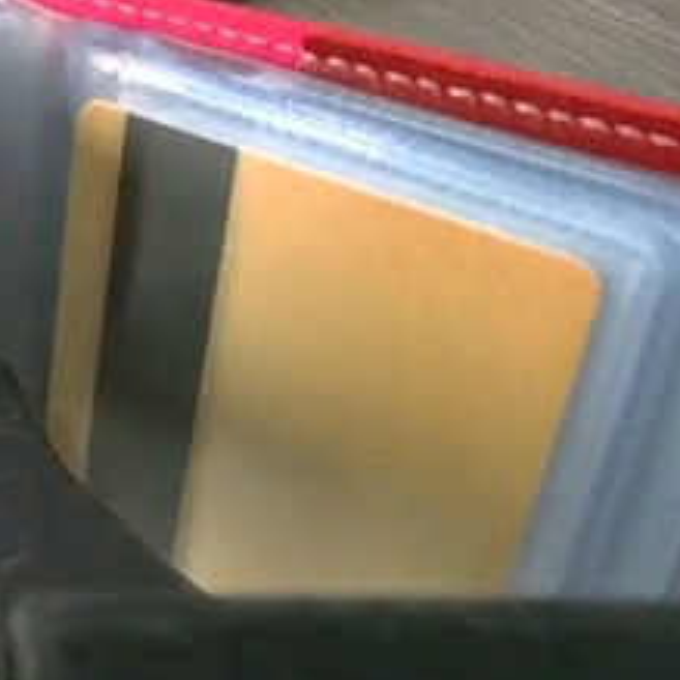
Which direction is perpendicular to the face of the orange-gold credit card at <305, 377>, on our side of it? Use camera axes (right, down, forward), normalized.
x=-0.51, y=0.33, z=-0.80

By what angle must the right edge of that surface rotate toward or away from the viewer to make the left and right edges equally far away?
Turn it away from the viewer by 34°

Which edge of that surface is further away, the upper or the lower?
The lower edge

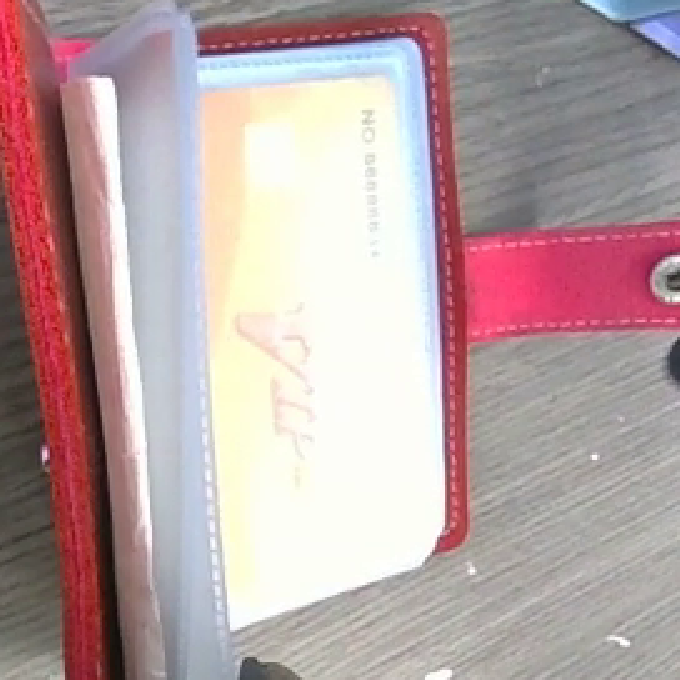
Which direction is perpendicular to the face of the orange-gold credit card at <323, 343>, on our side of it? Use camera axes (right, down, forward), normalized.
x=0.65, y=0.02, z=-0.76

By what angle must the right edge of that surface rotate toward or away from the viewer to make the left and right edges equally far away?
Turn it toward the viewer by 39°

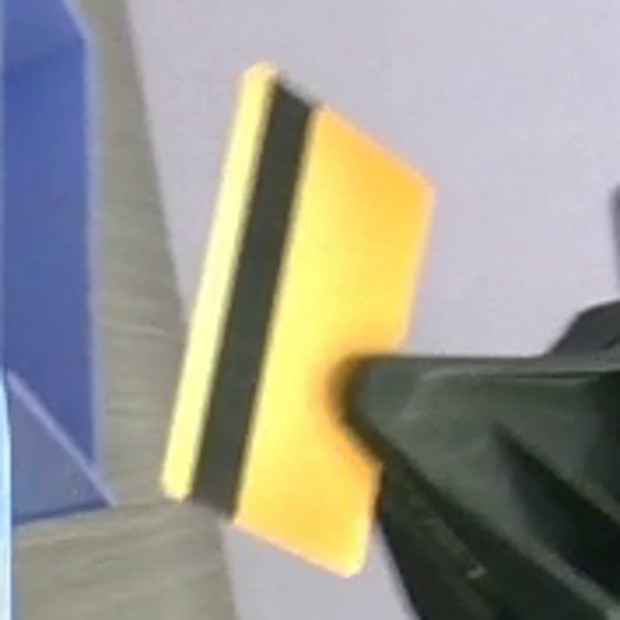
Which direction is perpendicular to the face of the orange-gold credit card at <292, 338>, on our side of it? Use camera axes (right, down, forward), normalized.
x=0.71, y=-0.18, z=-0.68

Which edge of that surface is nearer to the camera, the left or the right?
The left edge

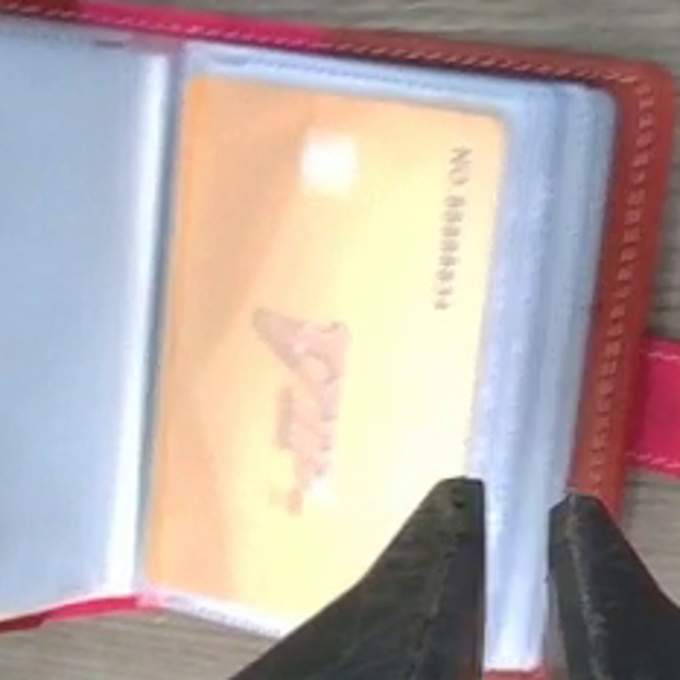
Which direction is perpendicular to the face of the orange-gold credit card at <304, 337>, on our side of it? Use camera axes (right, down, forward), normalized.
x=-0.38, y=0.13, z=-0.92

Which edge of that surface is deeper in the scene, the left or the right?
The left edge

